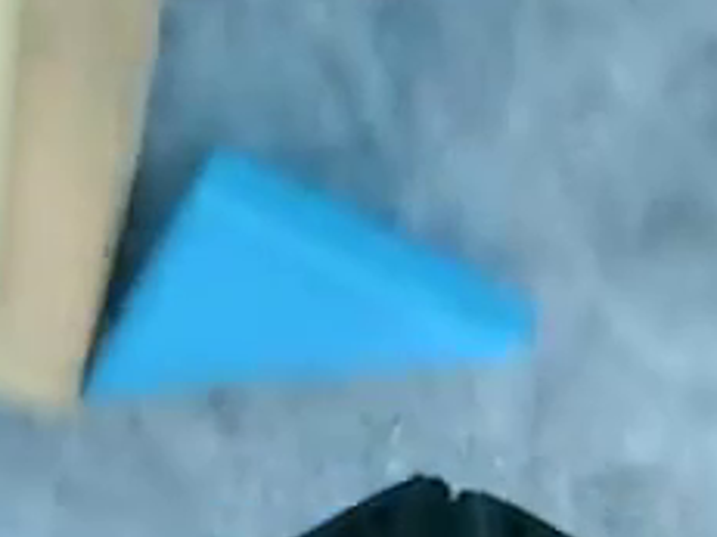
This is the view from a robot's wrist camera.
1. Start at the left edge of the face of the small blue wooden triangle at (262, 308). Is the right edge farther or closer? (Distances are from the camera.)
Closer.
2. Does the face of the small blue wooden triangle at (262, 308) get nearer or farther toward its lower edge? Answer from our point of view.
Farther.
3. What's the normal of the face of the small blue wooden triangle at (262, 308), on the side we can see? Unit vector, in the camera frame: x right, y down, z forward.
(-0.22, 0.69, -0.69)
